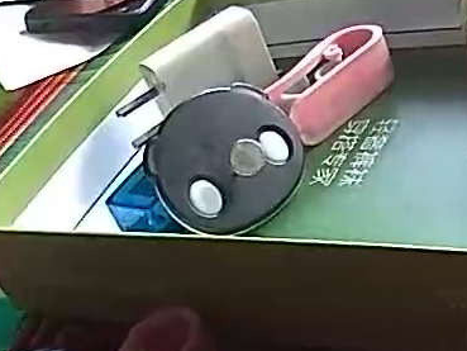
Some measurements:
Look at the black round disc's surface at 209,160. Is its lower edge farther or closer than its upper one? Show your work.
Normal (right, down, forward): (0.26, -0.35, -0.90)
Result: Closer
